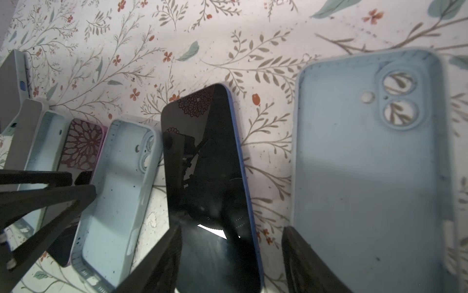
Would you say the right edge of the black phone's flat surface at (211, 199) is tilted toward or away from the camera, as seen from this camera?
toward
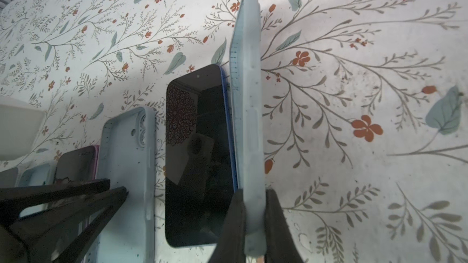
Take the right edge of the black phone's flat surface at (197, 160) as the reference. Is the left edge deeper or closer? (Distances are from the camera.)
deeper
